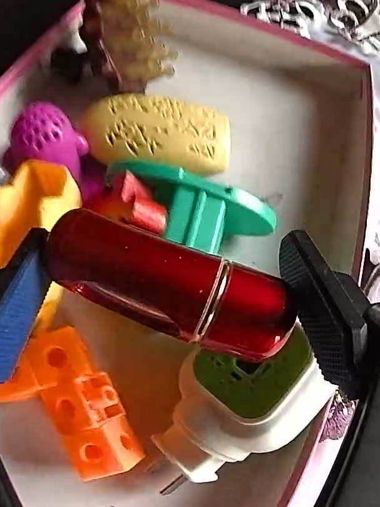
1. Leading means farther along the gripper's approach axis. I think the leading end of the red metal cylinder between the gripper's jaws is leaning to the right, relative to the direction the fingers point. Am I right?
no
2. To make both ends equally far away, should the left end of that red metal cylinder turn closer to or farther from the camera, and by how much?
turn it closer to the camera by 6°
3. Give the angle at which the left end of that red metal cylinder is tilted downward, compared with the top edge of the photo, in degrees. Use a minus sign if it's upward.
-22
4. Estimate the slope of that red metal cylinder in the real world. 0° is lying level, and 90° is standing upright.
5°
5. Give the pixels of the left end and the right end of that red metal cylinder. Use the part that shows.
column 48, row 235 and column 291, row 331
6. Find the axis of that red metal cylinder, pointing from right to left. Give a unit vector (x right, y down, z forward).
[-0.93, -0.36, 0.07]
